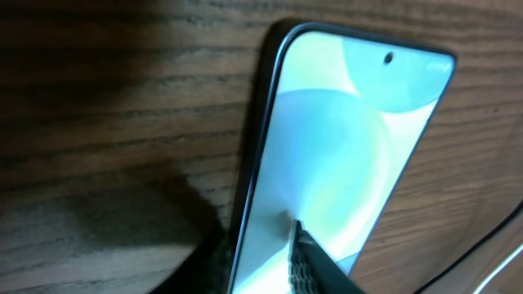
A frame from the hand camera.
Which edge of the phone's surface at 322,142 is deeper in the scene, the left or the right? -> right
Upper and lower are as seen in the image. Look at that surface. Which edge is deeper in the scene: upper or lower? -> lower
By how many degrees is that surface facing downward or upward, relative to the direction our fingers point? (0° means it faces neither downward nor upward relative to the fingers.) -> 6 degrees down
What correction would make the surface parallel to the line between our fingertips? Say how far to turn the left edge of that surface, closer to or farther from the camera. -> turn it 24 degrees farther from the camera
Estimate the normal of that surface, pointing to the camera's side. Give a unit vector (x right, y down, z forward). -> [0.40, 0.48, -0.78]
